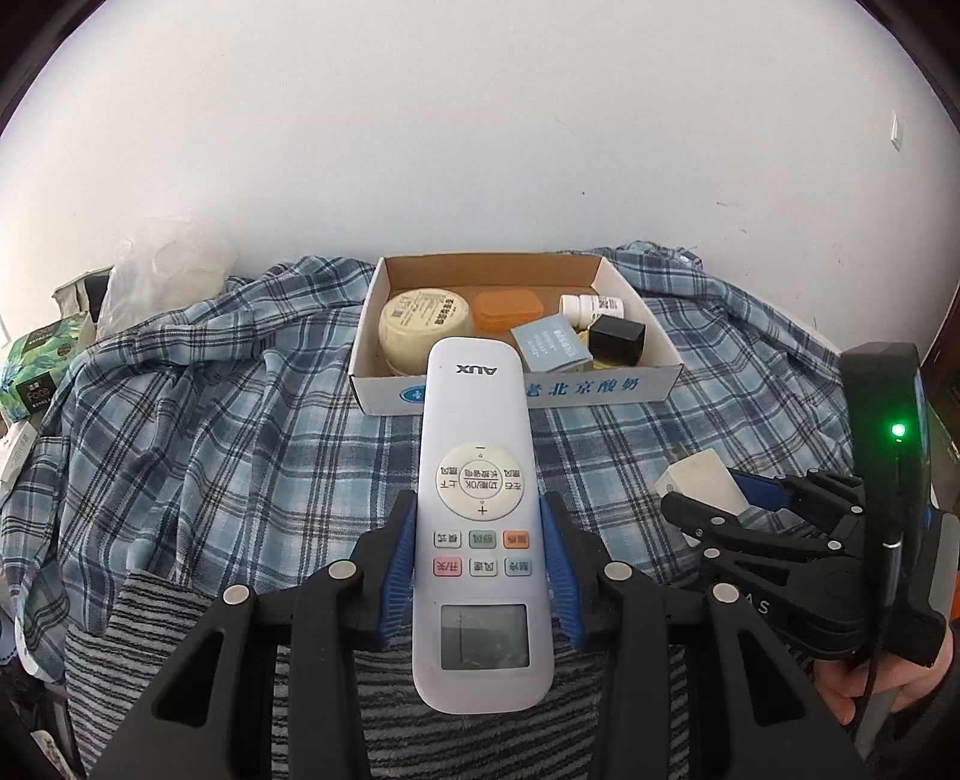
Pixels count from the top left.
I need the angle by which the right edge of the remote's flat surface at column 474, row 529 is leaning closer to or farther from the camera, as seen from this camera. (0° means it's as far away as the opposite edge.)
farther by 2 degrees
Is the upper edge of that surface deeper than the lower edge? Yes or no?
yes
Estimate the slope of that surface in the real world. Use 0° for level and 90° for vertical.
8 degrees
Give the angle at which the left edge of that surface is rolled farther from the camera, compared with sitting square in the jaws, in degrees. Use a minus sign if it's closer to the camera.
-2
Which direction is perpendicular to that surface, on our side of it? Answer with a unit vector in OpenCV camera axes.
(0.05, -0.62, -0.78)
